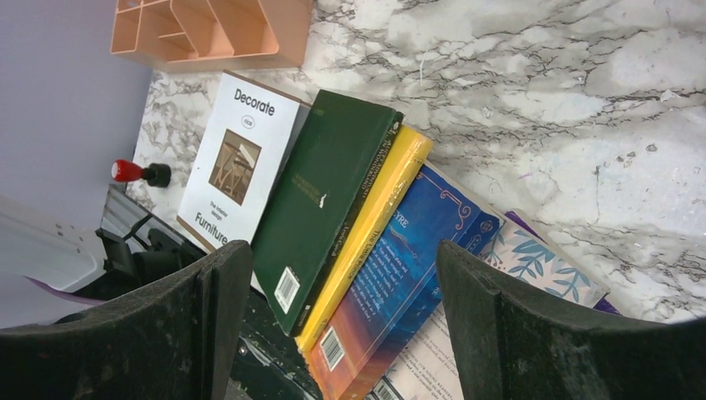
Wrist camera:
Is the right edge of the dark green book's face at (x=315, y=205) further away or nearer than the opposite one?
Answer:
Nearer
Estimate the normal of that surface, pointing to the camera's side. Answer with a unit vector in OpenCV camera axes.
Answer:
(-0.75, -0.27, -0.60)
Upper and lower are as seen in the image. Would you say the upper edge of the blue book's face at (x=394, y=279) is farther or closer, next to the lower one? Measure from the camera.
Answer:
Farther
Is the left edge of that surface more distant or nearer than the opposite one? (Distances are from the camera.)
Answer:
More distant
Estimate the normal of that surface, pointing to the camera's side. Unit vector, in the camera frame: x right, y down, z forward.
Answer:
(-0.76, -0.29, -0.59)
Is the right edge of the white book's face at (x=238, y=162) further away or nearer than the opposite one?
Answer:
Nearer
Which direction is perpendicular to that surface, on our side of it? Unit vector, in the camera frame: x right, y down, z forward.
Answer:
(-0.56, -0.07, -0.83)
